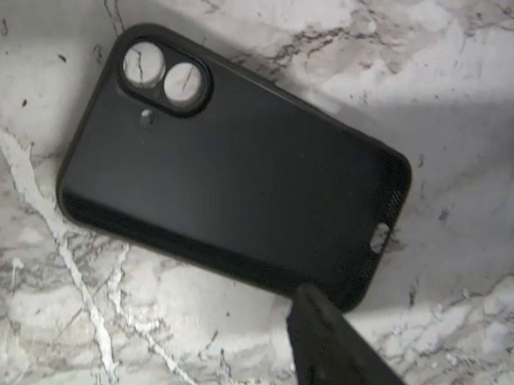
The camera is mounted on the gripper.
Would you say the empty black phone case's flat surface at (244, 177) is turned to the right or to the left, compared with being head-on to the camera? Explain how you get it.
Normal (right, down, forward): x=0.50, y=0.37, z=-0.78
Result: right
